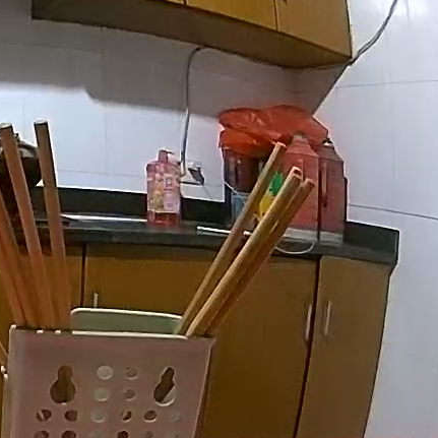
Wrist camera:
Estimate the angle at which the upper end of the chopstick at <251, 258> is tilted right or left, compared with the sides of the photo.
right by 34°
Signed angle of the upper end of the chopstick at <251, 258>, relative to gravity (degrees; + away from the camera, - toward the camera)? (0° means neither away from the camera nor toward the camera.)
-7
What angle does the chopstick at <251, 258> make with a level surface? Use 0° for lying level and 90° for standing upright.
60°
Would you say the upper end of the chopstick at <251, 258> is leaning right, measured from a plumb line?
yes
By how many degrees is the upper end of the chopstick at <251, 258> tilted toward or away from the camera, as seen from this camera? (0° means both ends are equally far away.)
toward the camera by 9°
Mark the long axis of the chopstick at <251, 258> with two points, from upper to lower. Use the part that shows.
<305, 175> and <192, 340>
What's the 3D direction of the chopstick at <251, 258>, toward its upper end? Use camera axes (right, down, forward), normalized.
(0.56, -0.82, -0.13)
